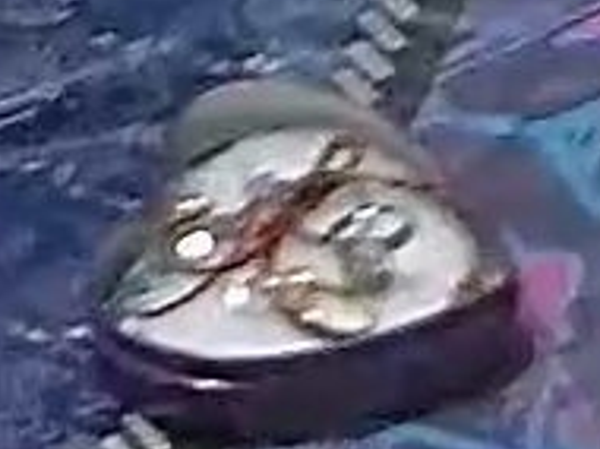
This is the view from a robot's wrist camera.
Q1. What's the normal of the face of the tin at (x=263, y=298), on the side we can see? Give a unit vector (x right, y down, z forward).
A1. [-0.01, -0.57, -0.82]

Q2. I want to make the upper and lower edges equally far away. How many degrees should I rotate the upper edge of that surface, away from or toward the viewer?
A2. Turn it 32 deg toward the viewer.

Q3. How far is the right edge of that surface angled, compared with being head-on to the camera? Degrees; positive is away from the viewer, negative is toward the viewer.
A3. -2

